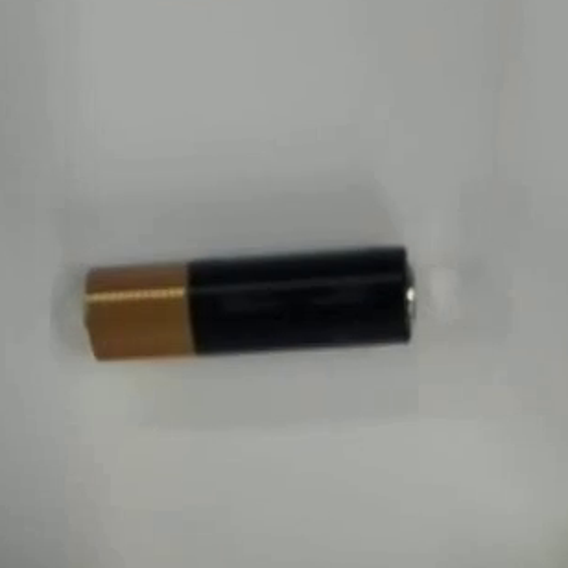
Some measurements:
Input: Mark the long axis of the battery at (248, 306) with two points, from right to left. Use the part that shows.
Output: (413, 292) and (84, 320)
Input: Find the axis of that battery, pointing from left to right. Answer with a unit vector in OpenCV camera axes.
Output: (0.99, -0.08, -0.07)
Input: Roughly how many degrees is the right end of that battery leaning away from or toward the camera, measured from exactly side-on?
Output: toward by 6°
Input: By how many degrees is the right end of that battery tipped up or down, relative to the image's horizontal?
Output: up by 5°
